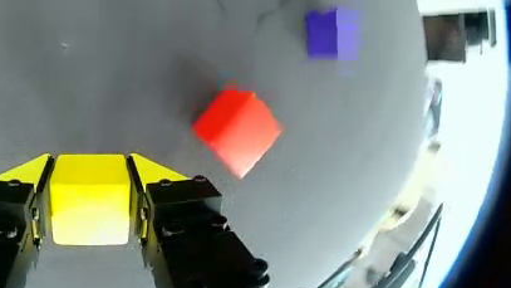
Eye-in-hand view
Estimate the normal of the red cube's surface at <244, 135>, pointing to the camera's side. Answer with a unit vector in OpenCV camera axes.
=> [0.54, 0.34, -0.77]
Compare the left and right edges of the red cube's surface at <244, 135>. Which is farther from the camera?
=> the right edge
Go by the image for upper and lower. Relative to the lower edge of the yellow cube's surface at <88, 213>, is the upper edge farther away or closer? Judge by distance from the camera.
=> closer
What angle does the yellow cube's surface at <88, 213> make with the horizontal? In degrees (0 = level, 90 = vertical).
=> 2°
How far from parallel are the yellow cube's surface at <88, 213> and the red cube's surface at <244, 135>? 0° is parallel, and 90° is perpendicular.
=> 1°
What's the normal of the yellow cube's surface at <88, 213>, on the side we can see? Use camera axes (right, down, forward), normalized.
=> [0.53, 0.36, -0.77]
